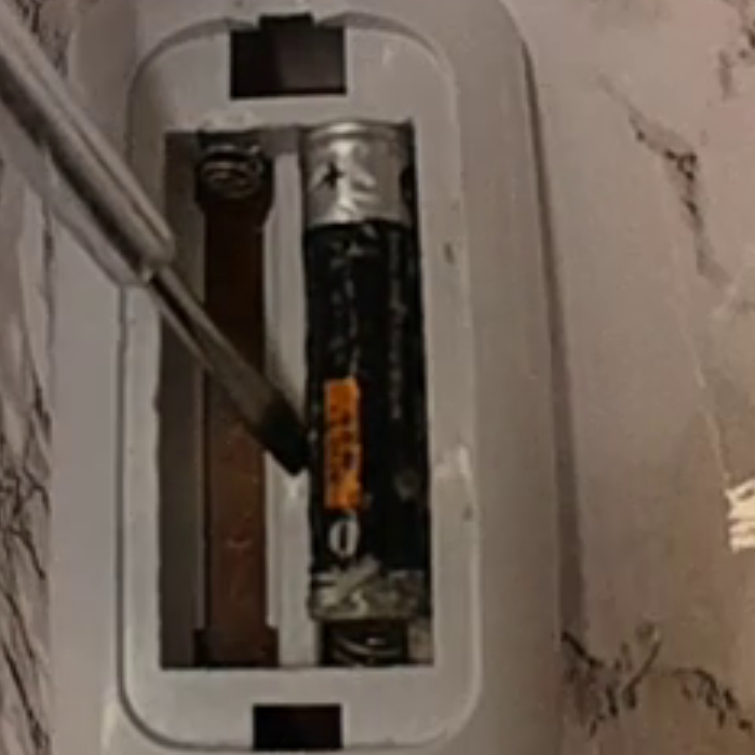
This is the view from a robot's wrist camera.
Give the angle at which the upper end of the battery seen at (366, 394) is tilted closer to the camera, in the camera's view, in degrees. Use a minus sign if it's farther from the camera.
-11
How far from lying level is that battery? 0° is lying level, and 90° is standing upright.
5 degrees.
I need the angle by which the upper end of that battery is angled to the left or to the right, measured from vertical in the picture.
3 degrees left.
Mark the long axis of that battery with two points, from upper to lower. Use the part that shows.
(351, 123) and (379, 665)
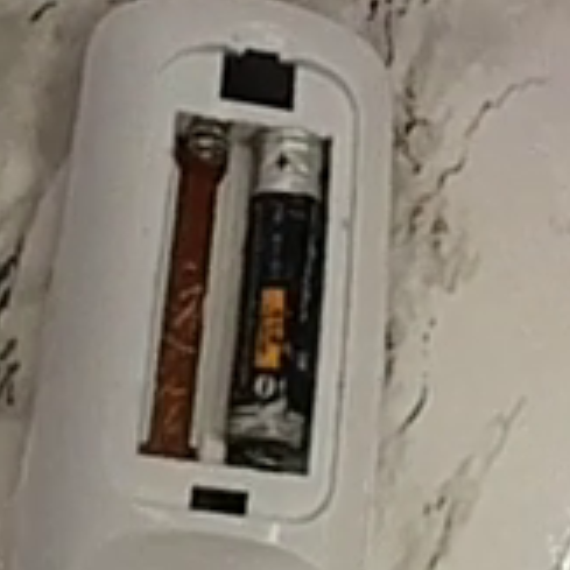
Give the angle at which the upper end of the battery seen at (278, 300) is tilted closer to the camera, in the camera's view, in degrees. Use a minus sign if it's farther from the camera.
-18
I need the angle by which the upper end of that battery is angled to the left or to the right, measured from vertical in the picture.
5 degrees right.
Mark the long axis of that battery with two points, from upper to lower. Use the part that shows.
(293, 130) and (261, 469)
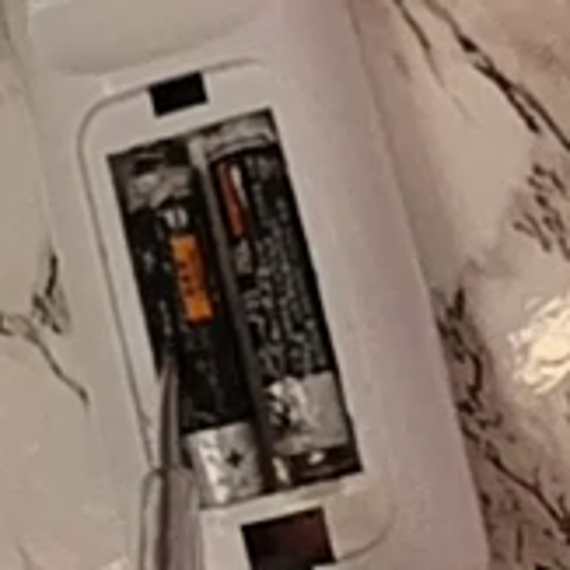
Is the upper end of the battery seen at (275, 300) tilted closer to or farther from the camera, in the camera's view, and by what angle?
6 degrees farther.
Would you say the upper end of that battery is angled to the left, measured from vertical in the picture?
Yes.
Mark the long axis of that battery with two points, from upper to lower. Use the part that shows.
(225, 120) and (323, 480)
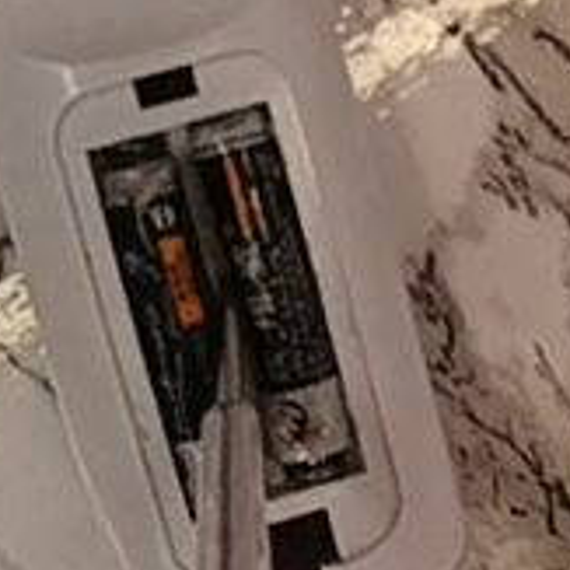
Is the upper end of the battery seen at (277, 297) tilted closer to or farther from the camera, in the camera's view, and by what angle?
8 degrees closer.
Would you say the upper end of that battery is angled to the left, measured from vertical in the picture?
Yes.
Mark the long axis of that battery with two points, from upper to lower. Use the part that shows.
(231, 113) and (322, 482)
